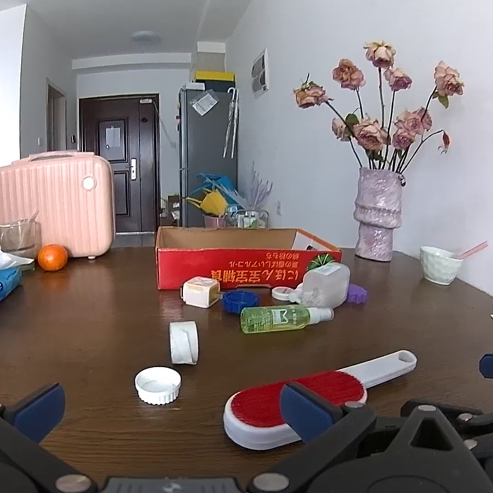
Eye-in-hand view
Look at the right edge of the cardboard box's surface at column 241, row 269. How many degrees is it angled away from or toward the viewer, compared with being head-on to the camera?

away by 13 deg

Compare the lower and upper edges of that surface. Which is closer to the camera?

upper

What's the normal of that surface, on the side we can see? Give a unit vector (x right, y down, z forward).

x=0.22, y=0.27, z=-0.94

